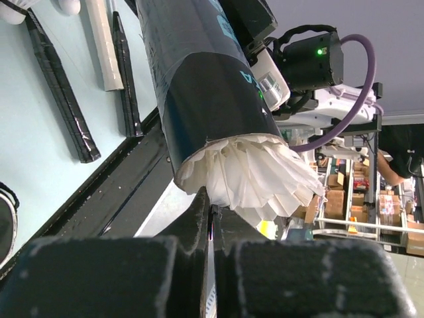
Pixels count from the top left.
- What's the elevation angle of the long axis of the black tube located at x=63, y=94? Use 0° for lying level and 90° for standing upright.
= 1 degree
